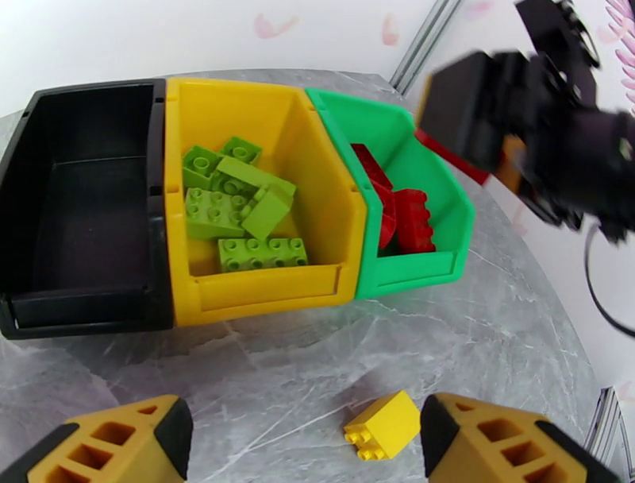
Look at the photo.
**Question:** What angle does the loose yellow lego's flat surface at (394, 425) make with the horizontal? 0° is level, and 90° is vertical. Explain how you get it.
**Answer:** Normal (right, down, forward): x=0.36, y=-0.55, z=-0.75
Up: x=0.36, y=-0.54, z=-0.76
Result: 0°

